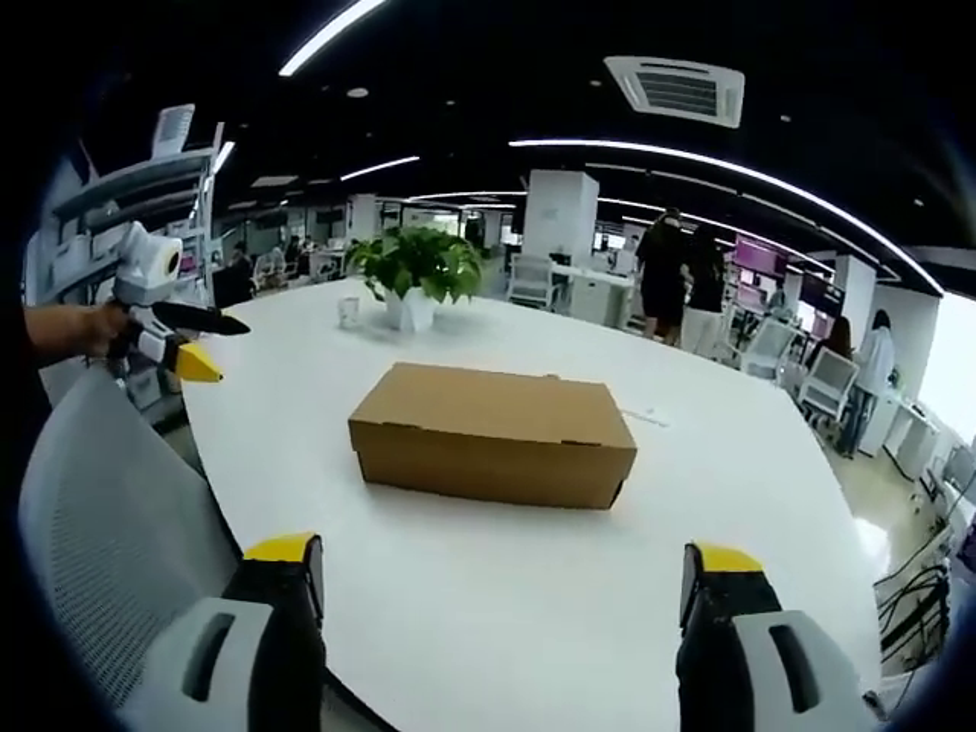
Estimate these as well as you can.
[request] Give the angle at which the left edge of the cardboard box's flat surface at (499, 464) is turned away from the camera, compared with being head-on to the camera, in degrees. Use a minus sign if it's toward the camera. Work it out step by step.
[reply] Normal (right, down, forward): [-0.10, 0.40, -0.91]
Result: 5
